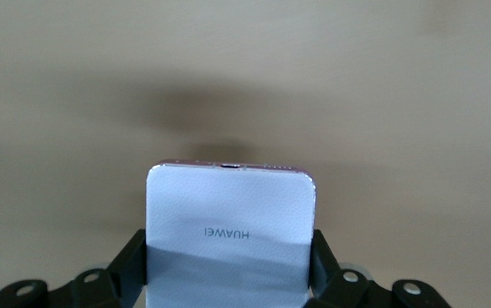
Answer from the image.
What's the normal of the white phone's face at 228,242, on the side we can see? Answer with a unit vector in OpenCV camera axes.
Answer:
(-0.06, 0.19, -0.98)
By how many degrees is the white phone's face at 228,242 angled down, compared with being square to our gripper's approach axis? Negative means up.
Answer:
0
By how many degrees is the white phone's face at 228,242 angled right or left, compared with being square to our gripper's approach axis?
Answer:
left by 3 degrees
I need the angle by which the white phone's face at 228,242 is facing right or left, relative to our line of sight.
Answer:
left by 7 degrees
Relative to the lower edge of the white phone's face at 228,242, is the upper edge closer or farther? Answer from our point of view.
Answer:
closer
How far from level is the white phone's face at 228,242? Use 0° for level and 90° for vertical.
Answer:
11 degrees
